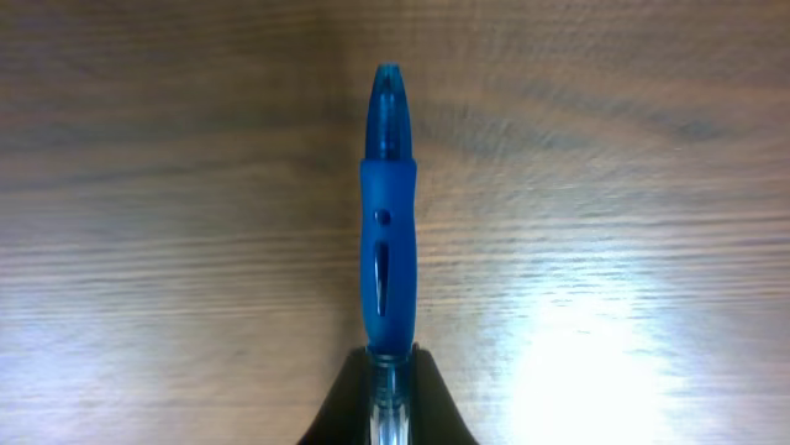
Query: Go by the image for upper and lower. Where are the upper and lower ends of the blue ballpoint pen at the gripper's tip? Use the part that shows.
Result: [390, 64] and [388, 444]
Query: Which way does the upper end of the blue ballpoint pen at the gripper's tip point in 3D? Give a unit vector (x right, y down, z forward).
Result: x=0.01, y=-1.00, z=-0.08
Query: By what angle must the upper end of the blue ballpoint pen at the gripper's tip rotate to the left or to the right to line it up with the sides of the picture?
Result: 0°.
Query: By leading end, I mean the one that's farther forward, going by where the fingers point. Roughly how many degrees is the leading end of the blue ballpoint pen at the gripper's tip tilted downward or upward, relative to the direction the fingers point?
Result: Up by 70°.
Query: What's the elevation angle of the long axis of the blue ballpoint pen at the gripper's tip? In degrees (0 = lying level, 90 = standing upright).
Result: 12°.
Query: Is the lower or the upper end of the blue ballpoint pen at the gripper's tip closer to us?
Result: Upper.
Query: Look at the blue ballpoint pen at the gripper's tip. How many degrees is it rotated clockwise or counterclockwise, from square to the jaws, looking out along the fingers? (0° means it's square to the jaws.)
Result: 0°.
